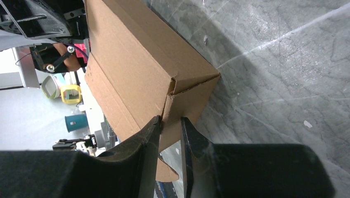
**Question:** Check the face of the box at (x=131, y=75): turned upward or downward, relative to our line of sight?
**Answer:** down

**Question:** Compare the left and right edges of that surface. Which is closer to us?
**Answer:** right

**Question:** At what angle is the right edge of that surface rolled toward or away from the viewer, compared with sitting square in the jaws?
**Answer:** toward by 49 deg

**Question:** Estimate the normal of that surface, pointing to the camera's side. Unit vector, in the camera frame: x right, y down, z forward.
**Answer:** [-0.77, 0.23, -0.59]

